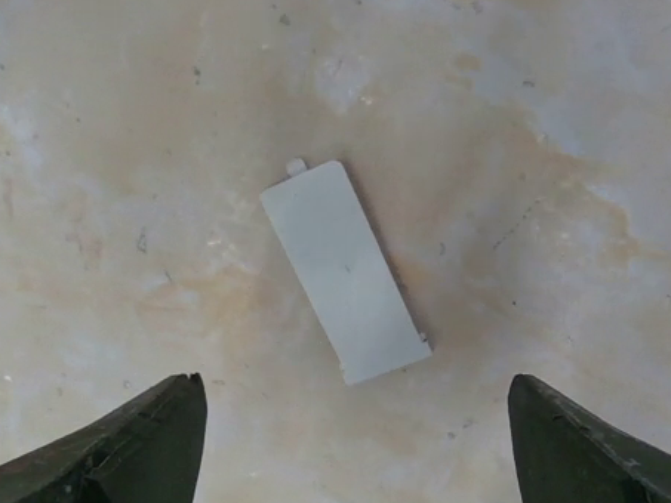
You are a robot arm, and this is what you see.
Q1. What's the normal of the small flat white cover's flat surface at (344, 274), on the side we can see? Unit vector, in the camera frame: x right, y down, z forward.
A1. [-0.14, 0.30, -0.94]

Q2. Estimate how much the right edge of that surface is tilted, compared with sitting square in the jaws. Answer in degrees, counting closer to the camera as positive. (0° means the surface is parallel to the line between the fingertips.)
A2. 5

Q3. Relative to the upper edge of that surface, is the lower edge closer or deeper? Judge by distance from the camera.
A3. deeper

